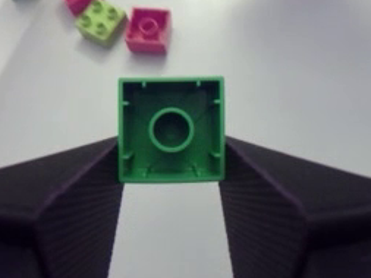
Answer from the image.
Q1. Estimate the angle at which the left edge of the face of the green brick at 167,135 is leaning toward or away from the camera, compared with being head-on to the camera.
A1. 0°.

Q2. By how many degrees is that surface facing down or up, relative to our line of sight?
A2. 0°.

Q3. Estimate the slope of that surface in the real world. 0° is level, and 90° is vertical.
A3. 13°.

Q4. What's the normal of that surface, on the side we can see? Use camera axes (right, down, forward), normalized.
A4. x=0.05, y=0.02, z=-1.00

